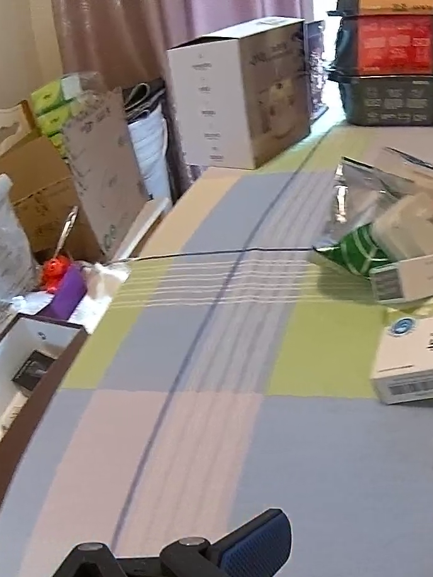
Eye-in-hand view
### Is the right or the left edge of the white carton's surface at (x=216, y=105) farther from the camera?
Left.

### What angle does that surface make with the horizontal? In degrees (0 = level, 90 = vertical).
90°.

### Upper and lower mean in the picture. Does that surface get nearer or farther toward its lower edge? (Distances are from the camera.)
Farther.

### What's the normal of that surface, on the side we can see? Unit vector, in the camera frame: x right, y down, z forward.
x=-0.59, y=0.61, z=-0.54

